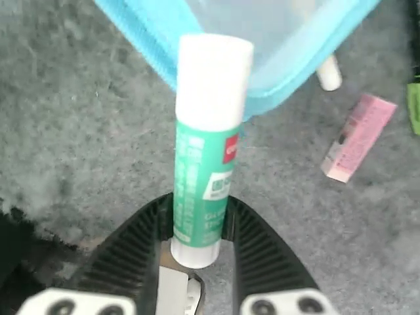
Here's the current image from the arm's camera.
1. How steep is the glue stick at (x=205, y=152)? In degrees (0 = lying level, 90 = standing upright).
8°
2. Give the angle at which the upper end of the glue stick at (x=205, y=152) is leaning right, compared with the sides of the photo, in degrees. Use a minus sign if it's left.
5
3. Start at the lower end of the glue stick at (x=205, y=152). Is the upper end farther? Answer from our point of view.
no
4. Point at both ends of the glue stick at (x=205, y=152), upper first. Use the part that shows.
(x=216, y=34) and (x=194, y=268)
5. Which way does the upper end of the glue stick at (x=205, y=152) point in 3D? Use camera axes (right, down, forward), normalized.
[0.09, -0.86, -0.51]
